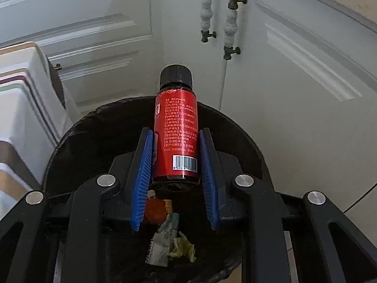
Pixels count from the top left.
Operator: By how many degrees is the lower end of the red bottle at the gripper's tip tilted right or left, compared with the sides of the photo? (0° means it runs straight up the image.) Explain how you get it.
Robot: Ends: lower column 177, row 184; upper column 174, row 64
Result: 1 degree right
